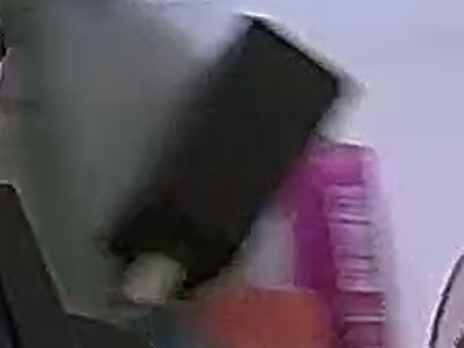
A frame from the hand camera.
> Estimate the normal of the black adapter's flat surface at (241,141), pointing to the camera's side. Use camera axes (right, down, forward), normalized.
(0.36, -0.27, -0.89)
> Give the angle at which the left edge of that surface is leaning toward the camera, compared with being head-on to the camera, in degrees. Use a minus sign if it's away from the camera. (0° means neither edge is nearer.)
22
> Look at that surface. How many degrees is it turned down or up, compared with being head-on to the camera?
19 degrees up
